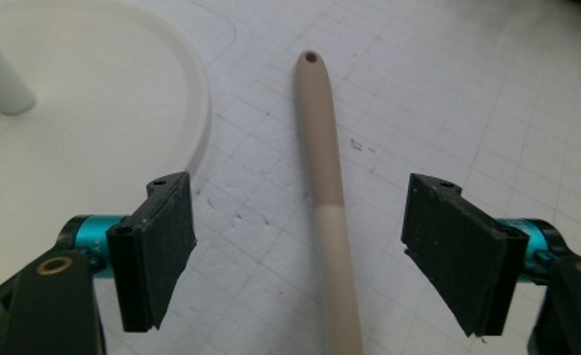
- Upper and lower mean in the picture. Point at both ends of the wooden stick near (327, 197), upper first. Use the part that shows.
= (307, 51) and (349, 354)
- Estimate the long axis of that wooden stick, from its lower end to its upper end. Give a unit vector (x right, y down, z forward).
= (-0.08, -0.89, 0.44)
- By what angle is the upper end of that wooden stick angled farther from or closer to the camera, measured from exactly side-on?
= farther by 27 degrees
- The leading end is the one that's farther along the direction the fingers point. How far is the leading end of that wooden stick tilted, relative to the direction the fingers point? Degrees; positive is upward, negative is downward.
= 46
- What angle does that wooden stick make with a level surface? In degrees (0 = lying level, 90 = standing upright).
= 4 degrees
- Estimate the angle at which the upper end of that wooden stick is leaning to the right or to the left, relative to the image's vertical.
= left by 8 degrees
